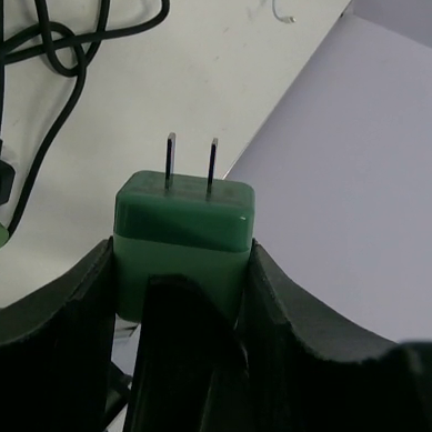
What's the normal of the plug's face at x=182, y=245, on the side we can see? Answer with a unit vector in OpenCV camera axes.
(-0.03, 0.36, -0.93)
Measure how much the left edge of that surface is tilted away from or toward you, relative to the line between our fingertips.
Away by 3 deg.
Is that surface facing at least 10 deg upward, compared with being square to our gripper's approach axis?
Yep.
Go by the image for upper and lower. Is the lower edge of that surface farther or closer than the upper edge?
Farther.
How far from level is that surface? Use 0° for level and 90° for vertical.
63 deg.
